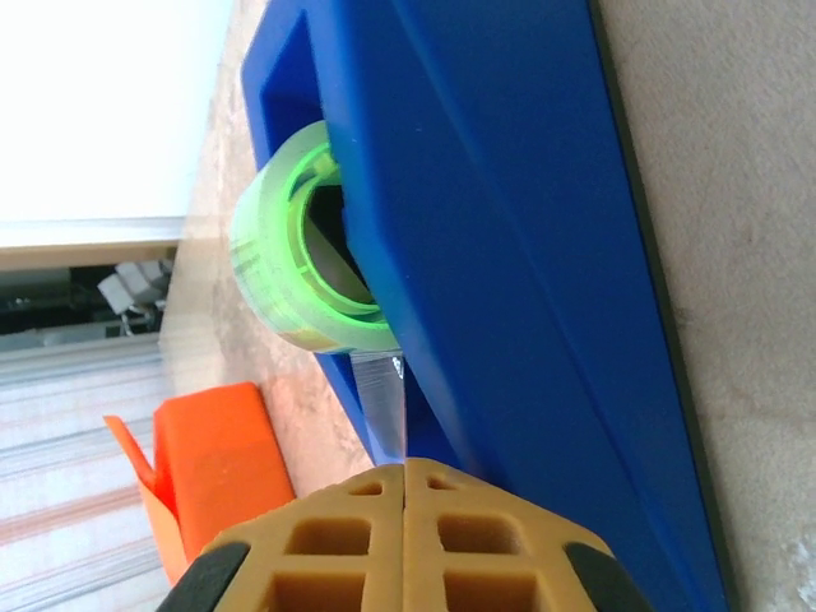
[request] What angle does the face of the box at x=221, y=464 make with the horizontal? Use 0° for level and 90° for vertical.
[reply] 89°
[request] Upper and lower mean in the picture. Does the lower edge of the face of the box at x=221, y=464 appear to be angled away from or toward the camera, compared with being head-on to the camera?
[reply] toward
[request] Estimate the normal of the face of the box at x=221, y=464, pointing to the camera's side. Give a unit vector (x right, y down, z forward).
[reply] (0.39, -0.62, -0.69)
